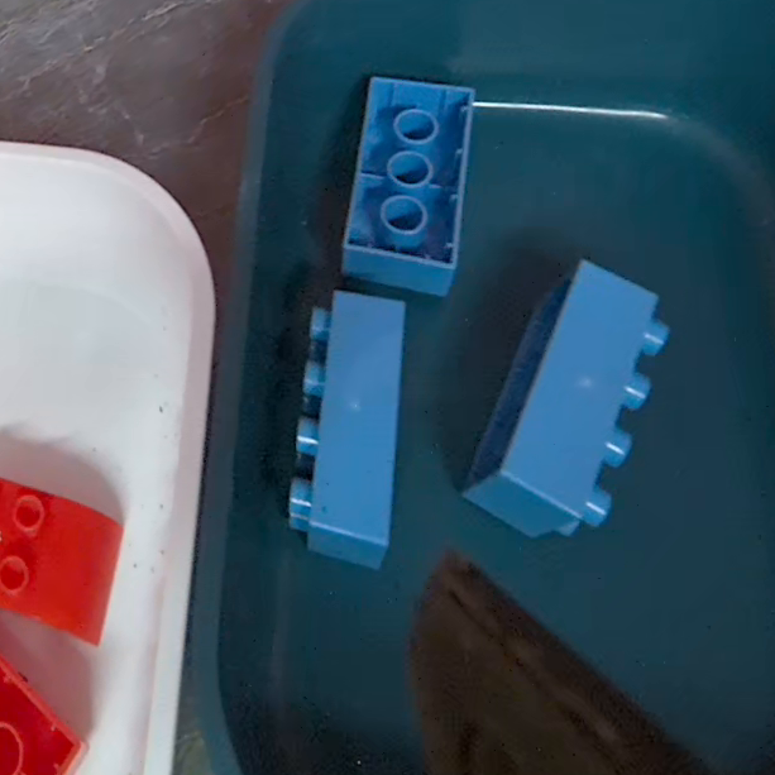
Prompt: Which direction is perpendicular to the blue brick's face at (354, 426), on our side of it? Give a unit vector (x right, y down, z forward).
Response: [0.17, -0.33, -0.93]

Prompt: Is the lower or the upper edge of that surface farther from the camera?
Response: upper

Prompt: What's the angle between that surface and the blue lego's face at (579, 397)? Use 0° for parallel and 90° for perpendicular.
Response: 4°

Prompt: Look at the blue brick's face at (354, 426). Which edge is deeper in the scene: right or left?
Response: right

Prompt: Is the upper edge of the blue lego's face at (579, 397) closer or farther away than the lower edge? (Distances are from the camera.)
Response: farther away

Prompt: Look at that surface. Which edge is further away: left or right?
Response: right

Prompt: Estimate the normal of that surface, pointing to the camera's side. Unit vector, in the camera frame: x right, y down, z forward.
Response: [0.22, -0.30, -0.93]

